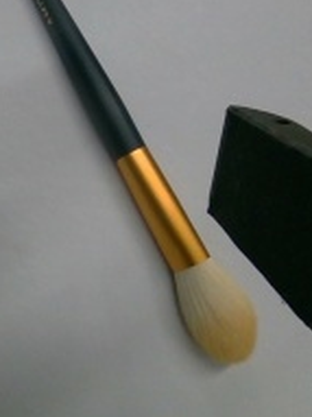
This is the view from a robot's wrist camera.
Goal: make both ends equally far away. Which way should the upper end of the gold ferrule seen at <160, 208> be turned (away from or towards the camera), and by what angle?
turn it away from the camera by 2°
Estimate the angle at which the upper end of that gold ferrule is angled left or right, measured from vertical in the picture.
left by 29°
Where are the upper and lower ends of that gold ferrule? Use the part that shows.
<130, 153> and <192, 266>
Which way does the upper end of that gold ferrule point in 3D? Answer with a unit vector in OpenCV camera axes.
x=-0.47, y=-0.88, z=-0.03
